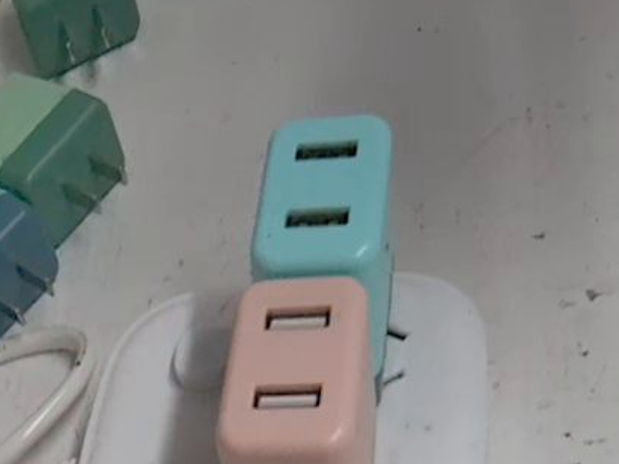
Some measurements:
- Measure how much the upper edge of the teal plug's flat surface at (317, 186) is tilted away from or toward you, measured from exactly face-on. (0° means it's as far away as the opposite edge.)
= 51° away from me
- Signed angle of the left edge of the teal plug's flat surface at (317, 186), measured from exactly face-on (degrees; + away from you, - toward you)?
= 7
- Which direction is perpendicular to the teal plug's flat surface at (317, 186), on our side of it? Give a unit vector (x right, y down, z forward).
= [-0.08, -0.75, -0.65]
